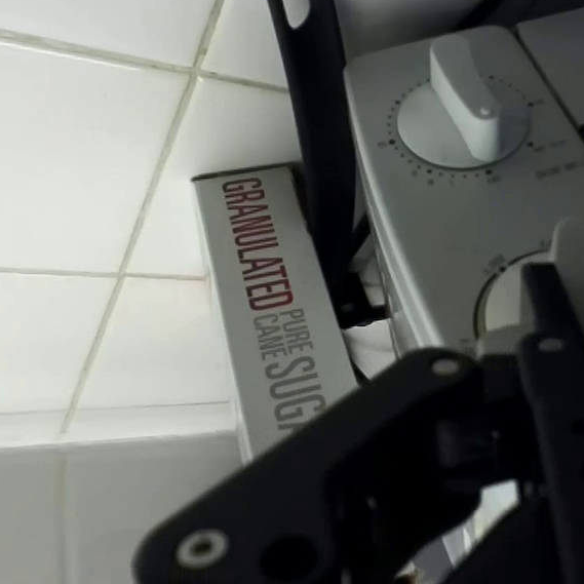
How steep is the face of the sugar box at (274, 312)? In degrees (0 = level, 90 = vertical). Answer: 86 degrees.
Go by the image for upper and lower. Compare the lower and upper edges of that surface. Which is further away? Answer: Upper.
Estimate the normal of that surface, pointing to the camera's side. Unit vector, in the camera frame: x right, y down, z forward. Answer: x=-0.01, y=-0.52, z=-0.85
